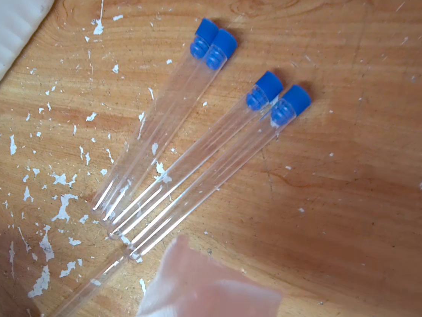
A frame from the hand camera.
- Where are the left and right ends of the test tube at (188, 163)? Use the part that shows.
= (110, 233) and (279, 80)
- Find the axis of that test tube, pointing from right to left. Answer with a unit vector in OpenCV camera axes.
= (-0.78, 0.63, 0.02)
